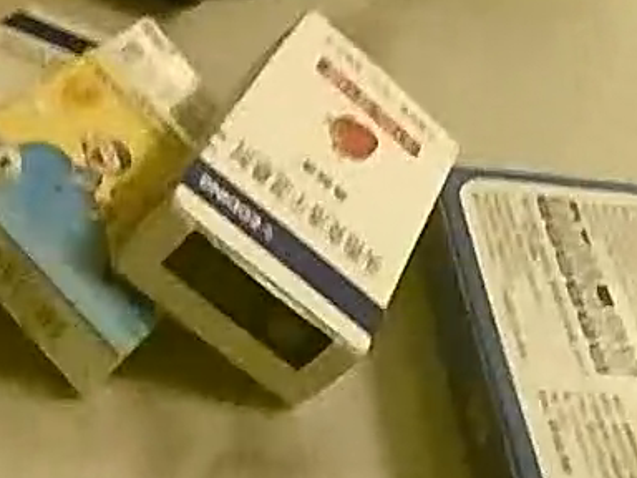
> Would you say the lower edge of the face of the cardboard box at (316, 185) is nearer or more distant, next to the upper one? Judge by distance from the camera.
nearer
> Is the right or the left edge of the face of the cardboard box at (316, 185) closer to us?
left
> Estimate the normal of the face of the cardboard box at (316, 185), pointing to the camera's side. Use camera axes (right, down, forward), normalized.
(0.59, -0.47, -0.66)
